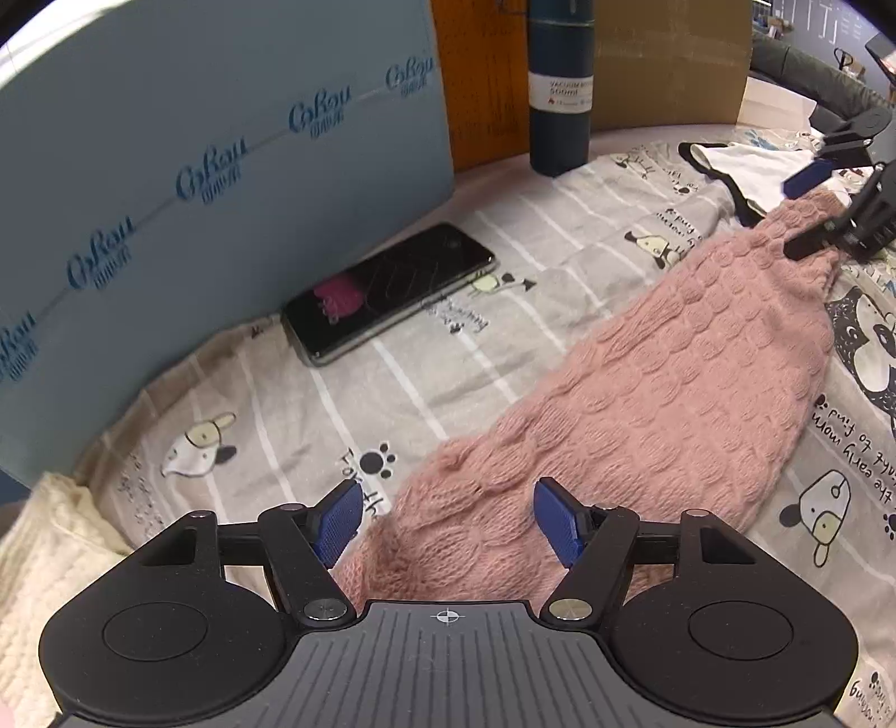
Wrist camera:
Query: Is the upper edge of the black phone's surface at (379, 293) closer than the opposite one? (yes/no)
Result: no
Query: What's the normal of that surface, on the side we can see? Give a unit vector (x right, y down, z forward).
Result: [-0.05, -0.56, -0.83]
